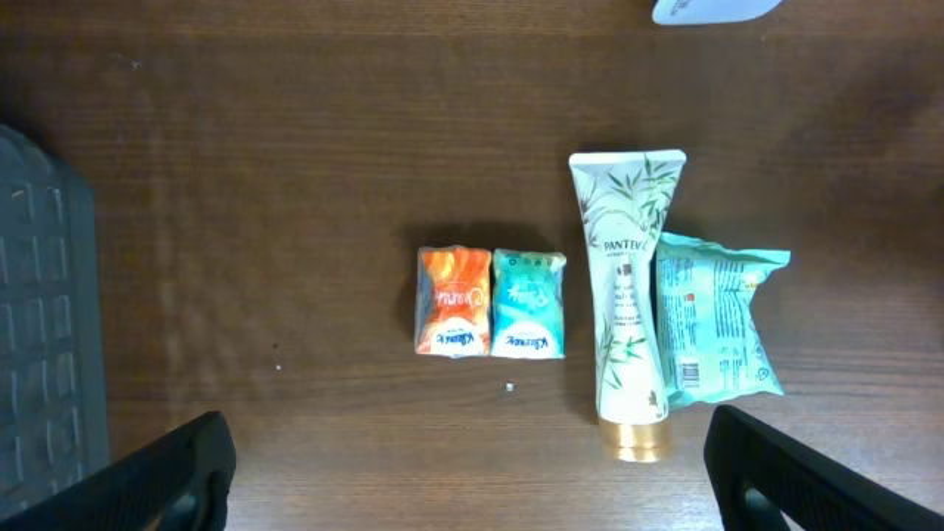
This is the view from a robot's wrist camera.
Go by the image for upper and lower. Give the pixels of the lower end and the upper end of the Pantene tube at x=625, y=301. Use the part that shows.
x=633, y=461 and x=617, y=149
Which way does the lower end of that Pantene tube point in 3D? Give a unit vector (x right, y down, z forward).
(0.05, 1.00, -0.01)
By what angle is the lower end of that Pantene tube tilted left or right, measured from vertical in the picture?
right by 3 degrees
